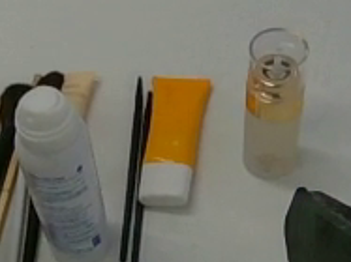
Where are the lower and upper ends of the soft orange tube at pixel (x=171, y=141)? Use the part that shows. (x=160, y=208) and (x=182, y=75)
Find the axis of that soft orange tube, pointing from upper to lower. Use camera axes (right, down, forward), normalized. [-0.13, 0.75, -0.65]
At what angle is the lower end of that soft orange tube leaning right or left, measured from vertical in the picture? 10° left.
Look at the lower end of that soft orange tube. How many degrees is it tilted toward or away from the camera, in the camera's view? 40° toward.
